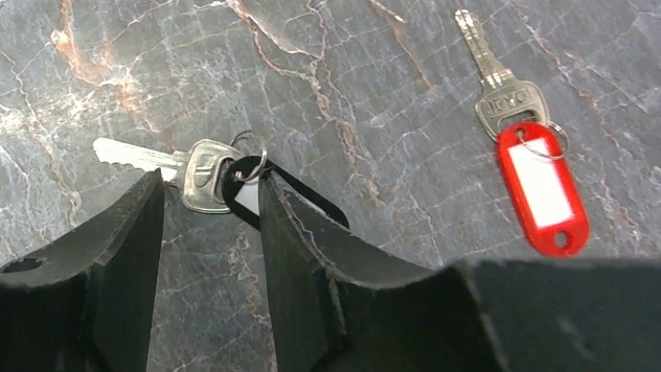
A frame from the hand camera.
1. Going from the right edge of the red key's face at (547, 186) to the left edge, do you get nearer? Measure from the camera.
yes
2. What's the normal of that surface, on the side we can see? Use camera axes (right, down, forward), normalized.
(0.27, -0.03, -0.96)
